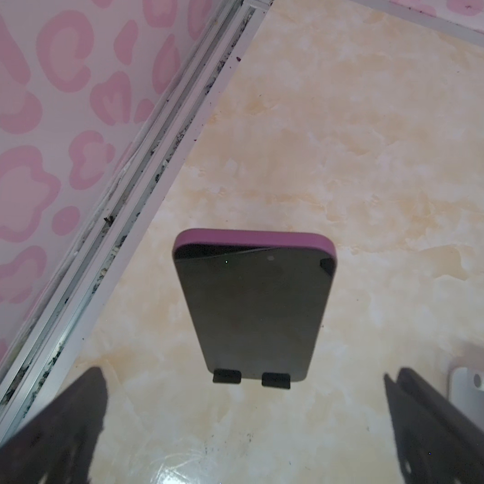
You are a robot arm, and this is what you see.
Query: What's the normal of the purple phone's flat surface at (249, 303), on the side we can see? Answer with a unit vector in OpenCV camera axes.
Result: (-0.09, 0.76, -0.64)
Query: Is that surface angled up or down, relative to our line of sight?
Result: Down.
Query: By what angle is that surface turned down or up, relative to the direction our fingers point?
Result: 18° down.
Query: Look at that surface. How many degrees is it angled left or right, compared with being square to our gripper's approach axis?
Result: 6° left.
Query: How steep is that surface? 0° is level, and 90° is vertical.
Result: 59°.
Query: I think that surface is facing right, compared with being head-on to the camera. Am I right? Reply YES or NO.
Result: NO
